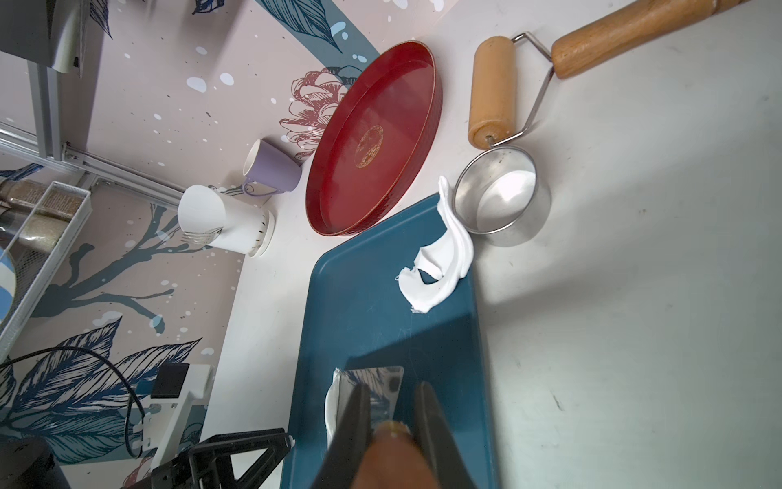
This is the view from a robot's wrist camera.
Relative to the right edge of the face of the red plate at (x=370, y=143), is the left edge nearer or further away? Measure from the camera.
further away
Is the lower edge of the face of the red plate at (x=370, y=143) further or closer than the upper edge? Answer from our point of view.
closer
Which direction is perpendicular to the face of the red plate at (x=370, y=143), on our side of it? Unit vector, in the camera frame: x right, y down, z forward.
(-0.70, -0.31, -0.64)
